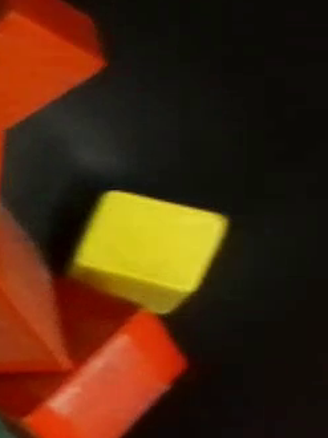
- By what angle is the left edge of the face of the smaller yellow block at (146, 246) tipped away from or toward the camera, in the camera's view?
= 6° toward
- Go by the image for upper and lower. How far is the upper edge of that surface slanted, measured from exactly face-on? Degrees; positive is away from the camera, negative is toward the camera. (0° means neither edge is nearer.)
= 4
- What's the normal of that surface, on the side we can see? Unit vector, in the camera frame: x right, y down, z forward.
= [0.11, -0.09, -0.99]
